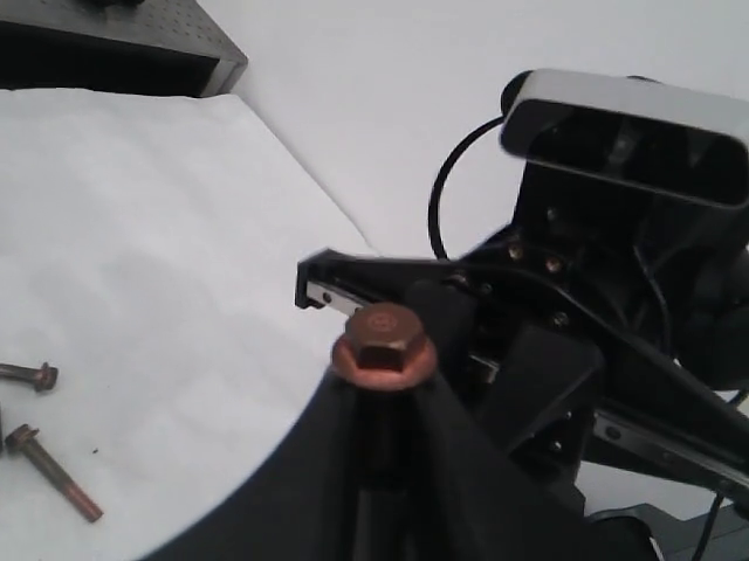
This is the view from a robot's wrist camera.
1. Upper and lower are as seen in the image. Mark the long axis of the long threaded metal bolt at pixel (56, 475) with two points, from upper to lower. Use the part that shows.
(14, 430) and (97, 519)
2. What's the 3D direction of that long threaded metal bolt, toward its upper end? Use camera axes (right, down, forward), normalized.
[-0.68, -0.73, -0.05]
